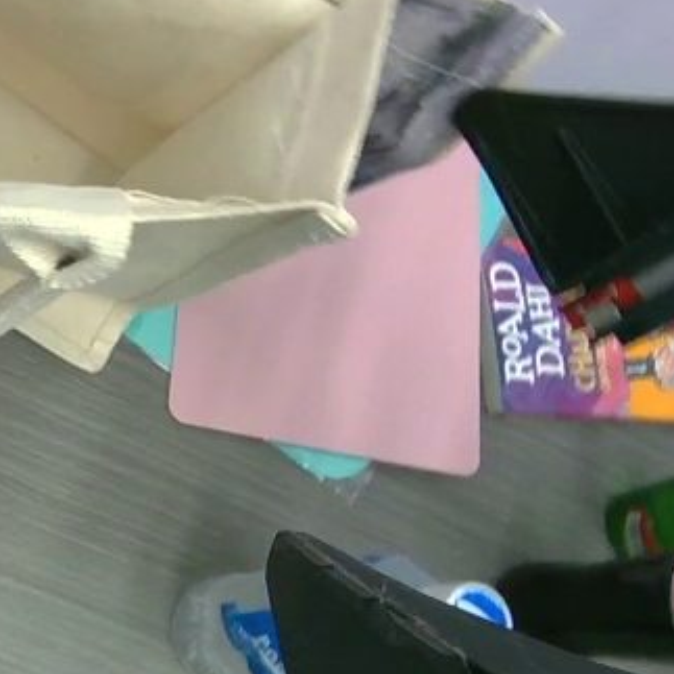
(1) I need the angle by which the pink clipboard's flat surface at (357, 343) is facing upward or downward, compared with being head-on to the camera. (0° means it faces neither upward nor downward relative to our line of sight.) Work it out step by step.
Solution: Normal (right, down, forward): x=0.50, y=-0.33, z=-0.80
Result: Up by 22 deg.
